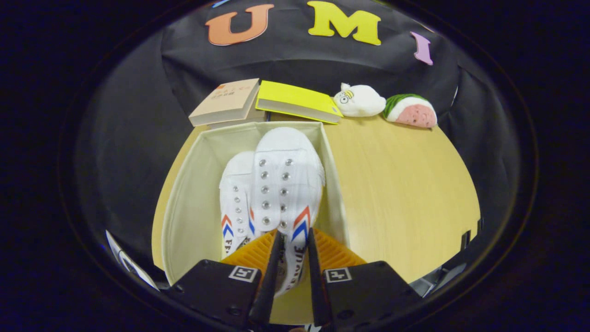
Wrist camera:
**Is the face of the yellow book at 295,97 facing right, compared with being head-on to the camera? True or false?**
True

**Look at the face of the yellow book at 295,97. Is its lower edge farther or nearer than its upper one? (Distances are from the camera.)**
Nearer

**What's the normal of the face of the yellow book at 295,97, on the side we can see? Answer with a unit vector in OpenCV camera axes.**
(0.35, -0.52, -0.78)

